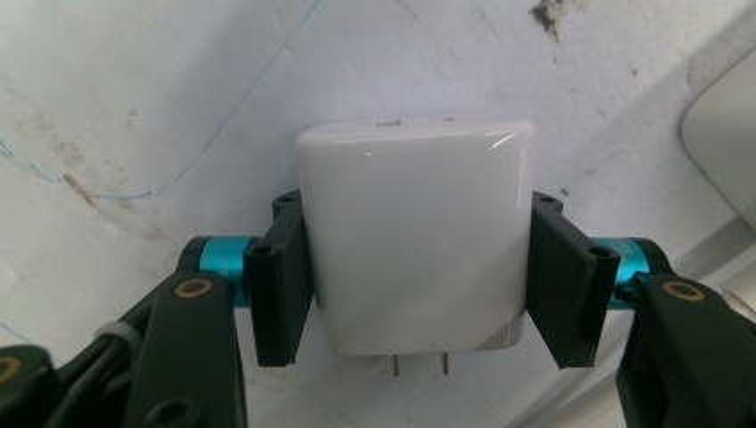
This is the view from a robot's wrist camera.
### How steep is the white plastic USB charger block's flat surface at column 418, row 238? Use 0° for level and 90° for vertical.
1°

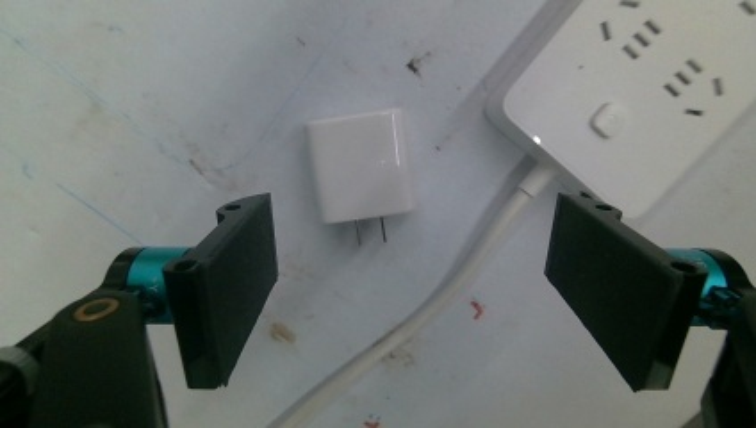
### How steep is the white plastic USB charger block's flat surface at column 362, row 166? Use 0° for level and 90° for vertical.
2°

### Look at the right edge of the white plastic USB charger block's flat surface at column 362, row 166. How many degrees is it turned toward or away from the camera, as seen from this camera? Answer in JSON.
{"direction": "toward", "degrees": 4}

